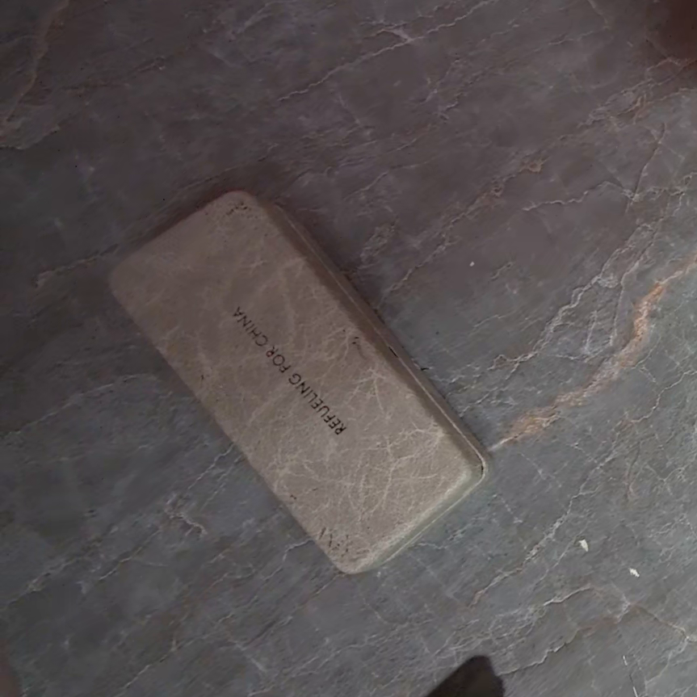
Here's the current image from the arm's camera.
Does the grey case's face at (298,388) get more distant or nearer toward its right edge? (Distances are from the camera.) Nearer
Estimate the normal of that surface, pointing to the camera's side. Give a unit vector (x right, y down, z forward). [-0.45, -0.15, -0.88]
